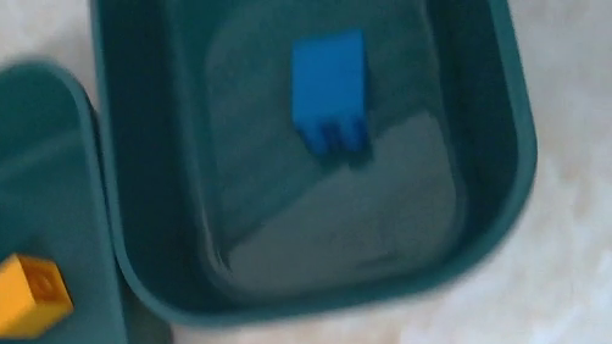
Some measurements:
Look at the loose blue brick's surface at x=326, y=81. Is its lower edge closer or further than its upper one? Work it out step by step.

Normal (right, down, forward): (-0.22, -0.29, -0.93)
Result: closer

